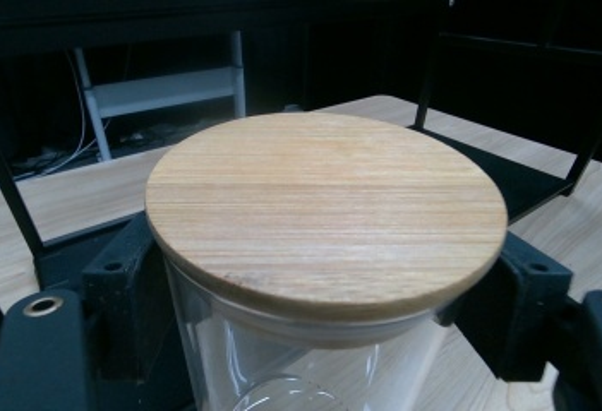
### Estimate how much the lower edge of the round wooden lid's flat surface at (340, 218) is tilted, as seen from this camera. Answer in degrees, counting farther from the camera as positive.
-52

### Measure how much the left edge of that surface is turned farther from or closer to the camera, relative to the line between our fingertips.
closer to the camera by 1 degree

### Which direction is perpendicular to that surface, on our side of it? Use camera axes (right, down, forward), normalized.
x=0.06, y=-0.81, z=-0.59

